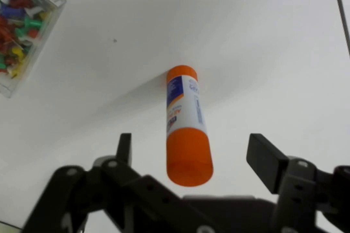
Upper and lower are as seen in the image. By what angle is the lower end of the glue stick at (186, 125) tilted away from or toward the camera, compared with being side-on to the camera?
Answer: toward by 47°
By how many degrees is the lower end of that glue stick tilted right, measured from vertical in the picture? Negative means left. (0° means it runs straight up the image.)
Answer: 9
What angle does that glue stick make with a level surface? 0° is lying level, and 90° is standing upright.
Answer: 86°
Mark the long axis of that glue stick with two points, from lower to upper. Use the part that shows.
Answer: (196, 186) and (177, 66)
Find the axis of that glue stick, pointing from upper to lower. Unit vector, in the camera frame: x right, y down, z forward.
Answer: (0.08, 0.69, -0.72)
